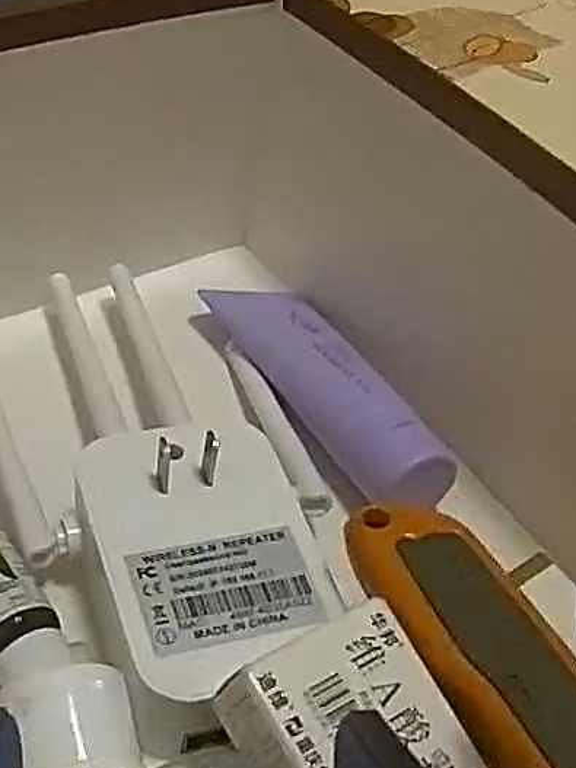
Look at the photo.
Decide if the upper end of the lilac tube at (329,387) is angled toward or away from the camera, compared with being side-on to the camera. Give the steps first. Ends: upper (221,273); lower (435,501)
Axis, lower to upper (right, down, forward): x=-0.51, y=-0.57, z=0.65
Result: away from the camera
